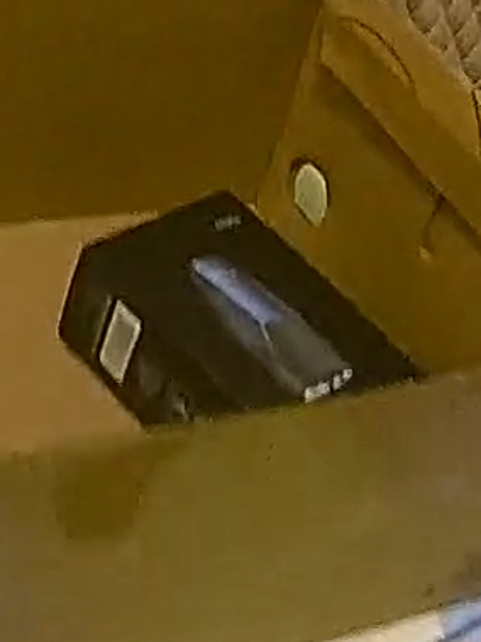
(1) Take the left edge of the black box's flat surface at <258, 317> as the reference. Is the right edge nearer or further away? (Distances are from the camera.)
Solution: further away
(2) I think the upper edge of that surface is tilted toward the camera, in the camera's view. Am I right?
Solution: nope
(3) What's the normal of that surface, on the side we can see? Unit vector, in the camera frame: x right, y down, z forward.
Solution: (0.30, -0.71, -0.64)
